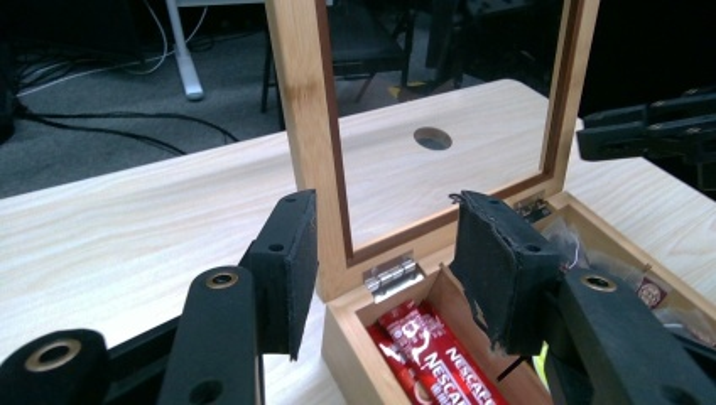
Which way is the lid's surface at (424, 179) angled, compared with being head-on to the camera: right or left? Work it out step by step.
Normal (right, down, forward): (0.51, 0.19, -0.84)
Result: Right.
